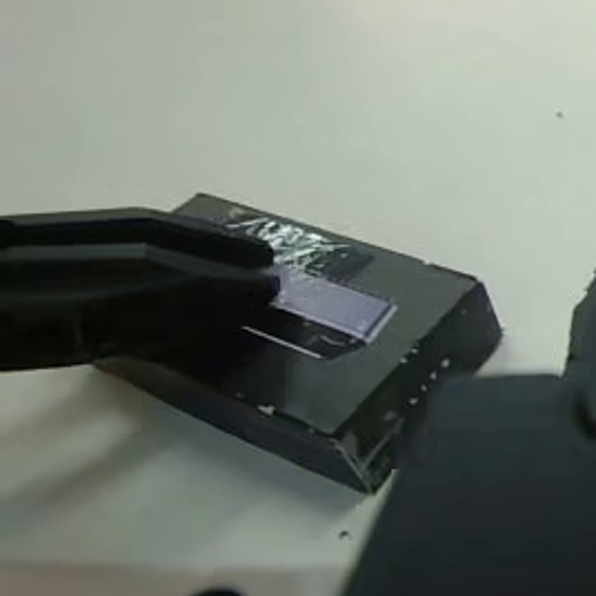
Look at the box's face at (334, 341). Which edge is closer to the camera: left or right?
Right
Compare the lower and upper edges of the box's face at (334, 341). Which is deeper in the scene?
Upper
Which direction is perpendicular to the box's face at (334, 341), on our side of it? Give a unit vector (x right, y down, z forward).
(-0.39, -0.69, -0.61)
